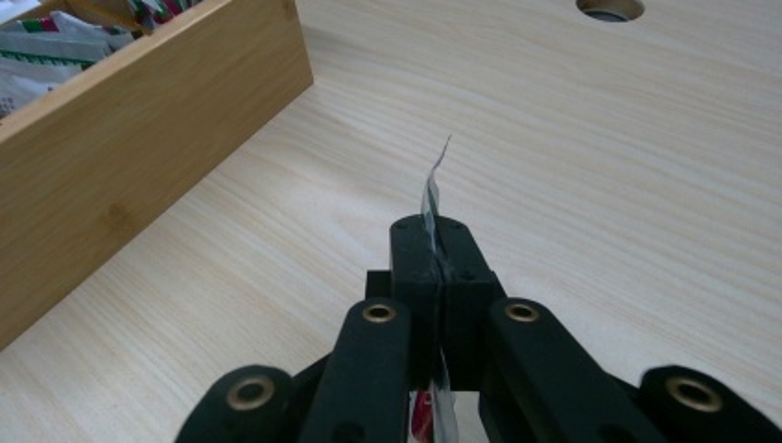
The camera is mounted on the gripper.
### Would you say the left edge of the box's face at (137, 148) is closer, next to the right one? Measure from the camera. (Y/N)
Y

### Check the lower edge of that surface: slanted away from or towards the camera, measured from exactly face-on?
away from the camera

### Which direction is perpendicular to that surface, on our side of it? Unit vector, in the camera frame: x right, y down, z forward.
(0.83, 0.42, -0.35)

